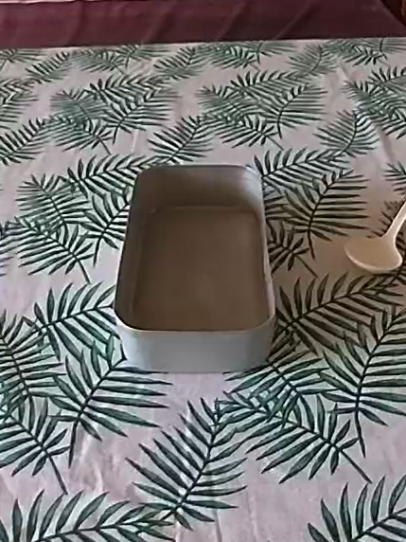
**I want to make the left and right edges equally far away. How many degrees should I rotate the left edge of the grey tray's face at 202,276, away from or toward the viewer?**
turn it 4 degrees toward the viewer

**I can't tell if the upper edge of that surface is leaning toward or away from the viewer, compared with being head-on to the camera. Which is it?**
away

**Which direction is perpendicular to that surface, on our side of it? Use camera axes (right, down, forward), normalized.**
(-0.05, -0.67, -0.74)

